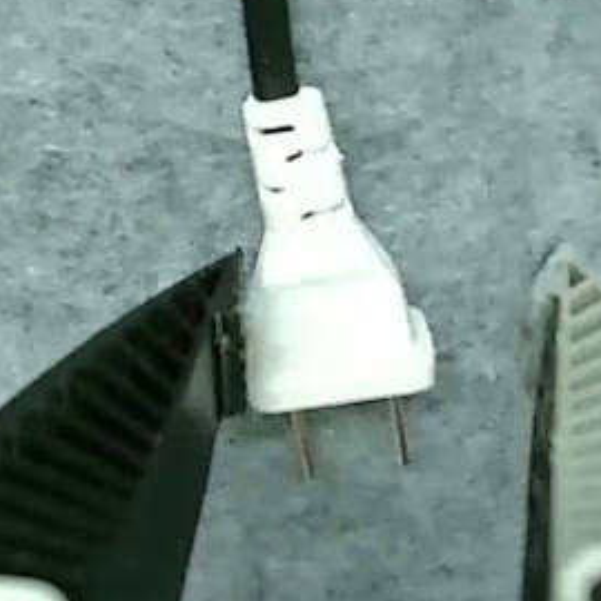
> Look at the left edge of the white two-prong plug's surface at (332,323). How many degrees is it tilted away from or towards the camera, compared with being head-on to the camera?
2° towards
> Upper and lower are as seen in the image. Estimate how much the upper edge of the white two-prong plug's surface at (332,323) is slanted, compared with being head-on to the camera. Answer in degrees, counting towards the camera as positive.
19
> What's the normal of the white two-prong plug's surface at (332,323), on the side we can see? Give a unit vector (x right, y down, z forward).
x=0.01, y=0.30, z=-0.95
